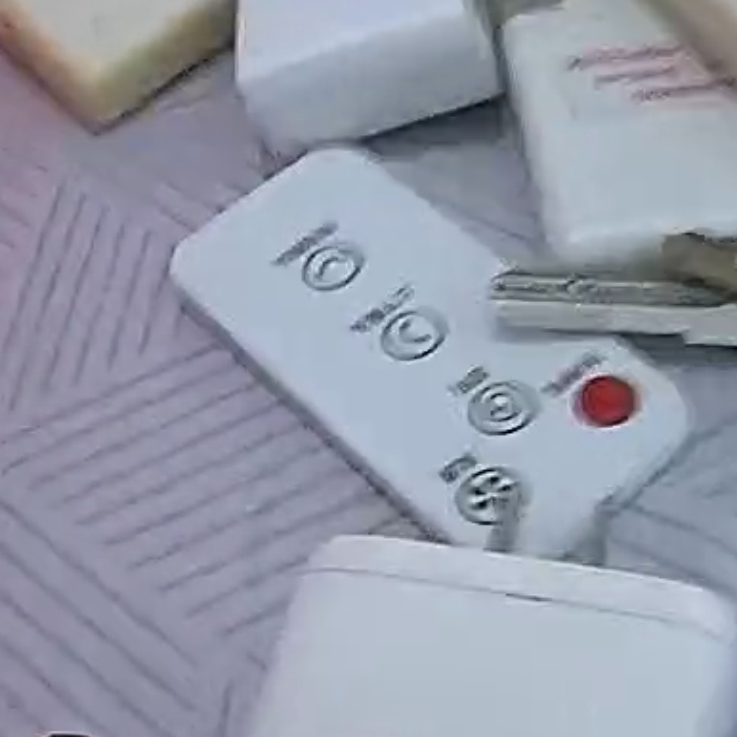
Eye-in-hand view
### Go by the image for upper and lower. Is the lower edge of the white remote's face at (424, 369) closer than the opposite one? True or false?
true

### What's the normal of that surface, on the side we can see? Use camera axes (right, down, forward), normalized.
(-0.19, -0.57, -0.80)

